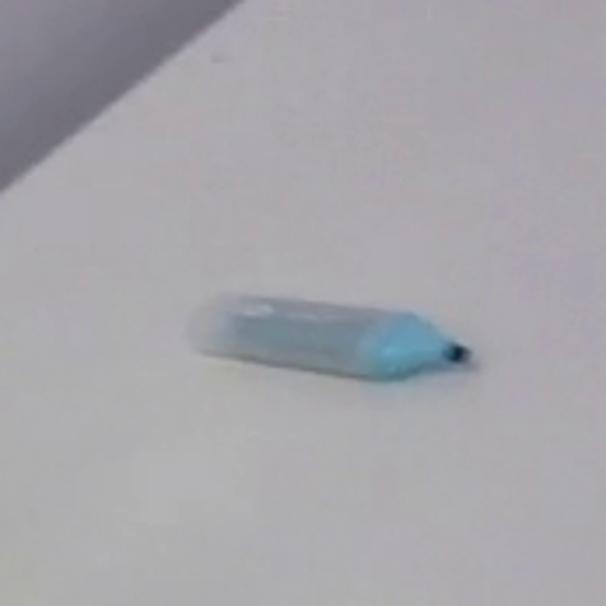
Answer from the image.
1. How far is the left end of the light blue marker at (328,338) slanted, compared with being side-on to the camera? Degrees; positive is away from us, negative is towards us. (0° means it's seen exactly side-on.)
41
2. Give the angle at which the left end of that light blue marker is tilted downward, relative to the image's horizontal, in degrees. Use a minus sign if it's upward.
-8
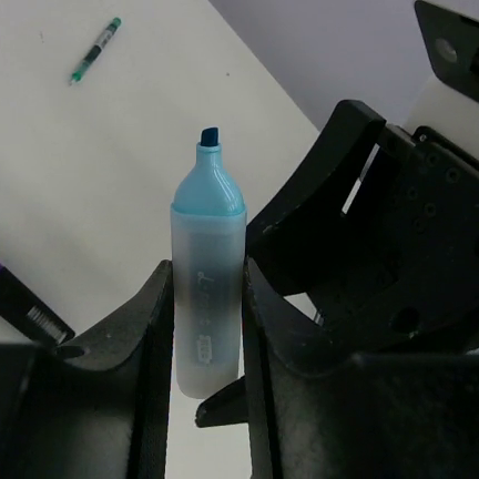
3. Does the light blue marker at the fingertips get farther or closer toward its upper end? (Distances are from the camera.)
closer
